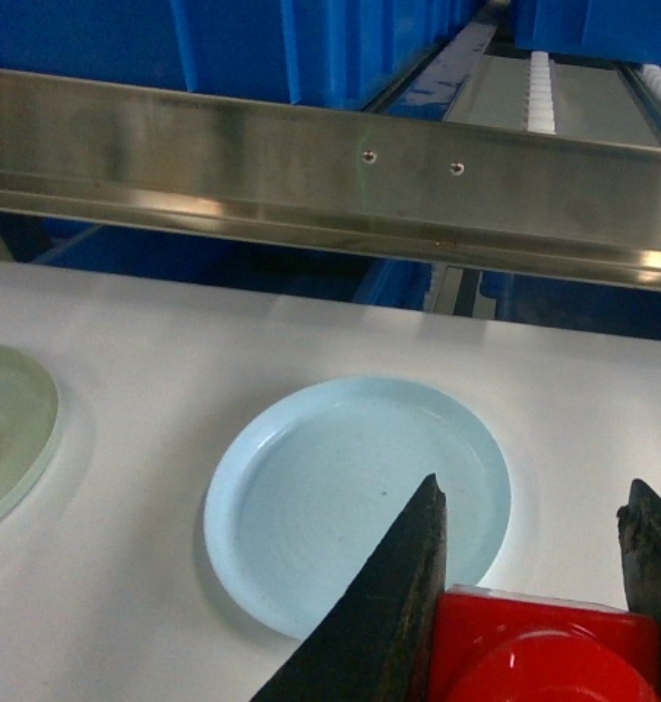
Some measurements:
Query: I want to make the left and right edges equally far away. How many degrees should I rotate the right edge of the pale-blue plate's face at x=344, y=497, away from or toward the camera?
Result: turn it away from the camera by 6 degrees
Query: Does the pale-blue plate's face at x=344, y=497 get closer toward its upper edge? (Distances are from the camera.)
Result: no
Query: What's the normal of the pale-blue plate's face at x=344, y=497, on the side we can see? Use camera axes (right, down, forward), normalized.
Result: (-0.09, -0.69, -0.72)
